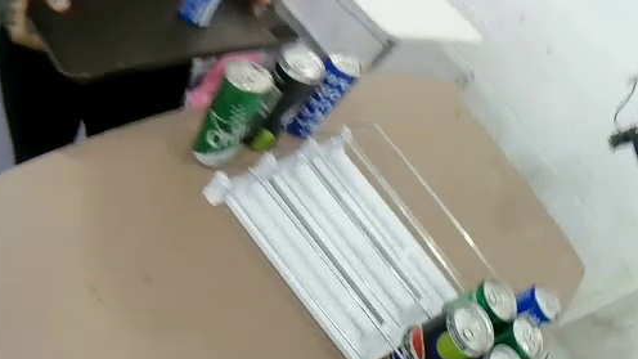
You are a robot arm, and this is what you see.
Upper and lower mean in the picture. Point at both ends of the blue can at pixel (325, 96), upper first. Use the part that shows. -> (354, 55) and (297, 137)
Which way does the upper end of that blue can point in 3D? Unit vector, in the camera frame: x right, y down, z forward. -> [0.46, -0.62, -0.64]
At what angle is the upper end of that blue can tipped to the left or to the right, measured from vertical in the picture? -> 35° right
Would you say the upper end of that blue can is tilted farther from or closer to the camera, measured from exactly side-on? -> closer
